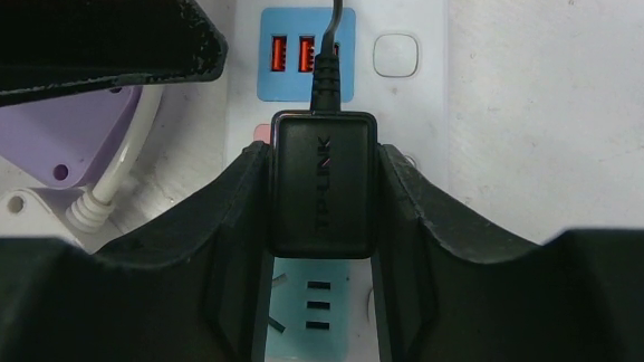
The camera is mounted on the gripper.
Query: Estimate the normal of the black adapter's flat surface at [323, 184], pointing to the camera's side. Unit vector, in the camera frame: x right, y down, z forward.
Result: (-0.03, -0.15, -0.99)
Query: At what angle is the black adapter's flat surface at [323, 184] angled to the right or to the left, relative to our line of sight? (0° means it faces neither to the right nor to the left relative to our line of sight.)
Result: Left by 2 degrees.
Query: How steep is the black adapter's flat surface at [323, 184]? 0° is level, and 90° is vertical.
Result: 11 degrees.
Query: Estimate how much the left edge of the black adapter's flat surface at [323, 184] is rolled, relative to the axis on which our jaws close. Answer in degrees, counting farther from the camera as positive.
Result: 1
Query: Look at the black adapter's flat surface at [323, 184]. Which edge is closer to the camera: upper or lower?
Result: Lower.
